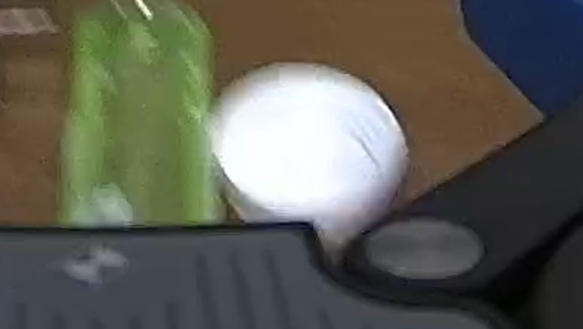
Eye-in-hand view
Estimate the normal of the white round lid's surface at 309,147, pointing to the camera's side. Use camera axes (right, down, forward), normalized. [0.19, -0.59, -0.78]
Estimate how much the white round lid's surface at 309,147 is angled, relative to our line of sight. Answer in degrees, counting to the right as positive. 15
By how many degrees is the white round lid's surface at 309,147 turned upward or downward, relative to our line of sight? 38 degrees up.
